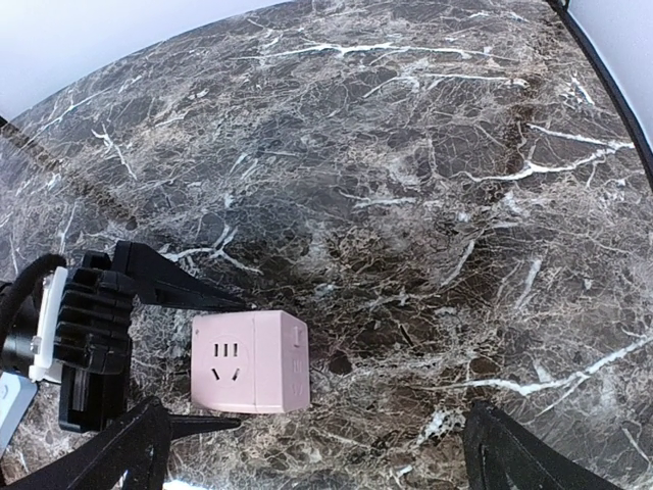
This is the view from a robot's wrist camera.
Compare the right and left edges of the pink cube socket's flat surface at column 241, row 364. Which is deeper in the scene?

The left edge.

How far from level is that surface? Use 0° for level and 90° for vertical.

1°.

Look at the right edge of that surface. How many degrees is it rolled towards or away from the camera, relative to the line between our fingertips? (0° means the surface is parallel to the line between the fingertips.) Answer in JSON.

{"direction": "towards", "degrees": 14}

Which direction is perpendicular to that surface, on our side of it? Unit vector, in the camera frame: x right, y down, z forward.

[-0.22, -0.35, -0.91]

